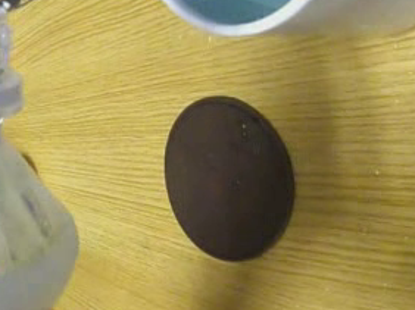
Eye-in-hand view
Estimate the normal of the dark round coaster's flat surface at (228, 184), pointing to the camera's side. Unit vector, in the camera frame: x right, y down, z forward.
[-0.66, 0.20, -0.72]
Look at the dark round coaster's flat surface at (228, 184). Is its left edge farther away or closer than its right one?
Farther away.
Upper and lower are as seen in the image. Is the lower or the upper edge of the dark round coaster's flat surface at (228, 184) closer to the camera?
Upper.
